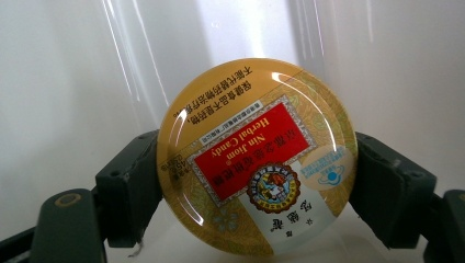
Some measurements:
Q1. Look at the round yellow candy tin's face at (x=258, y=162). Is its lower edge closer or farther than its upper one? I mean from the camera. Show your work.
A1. Normal (right, down, forward): (-0.02, 0.13, -0.99)
Result: farther

